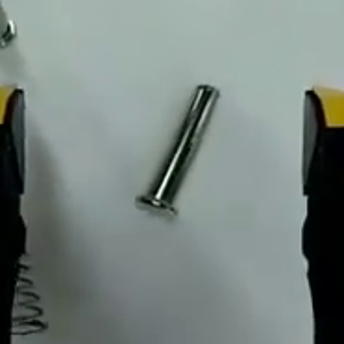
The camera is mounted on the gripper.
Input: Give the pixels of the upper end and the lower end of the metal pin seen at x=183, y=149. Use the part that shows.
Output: x=210, y=85 and x=155, y=210
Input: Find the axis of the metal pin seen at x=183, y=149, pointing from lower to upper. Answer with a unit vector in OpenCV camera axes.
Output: (0.38, -0.91, 0.19)
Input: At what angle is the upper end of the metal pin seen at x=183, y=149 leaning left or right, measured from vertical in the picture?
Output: 24° right
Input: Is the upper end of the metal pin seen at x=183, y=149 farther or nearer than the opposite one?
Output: farther
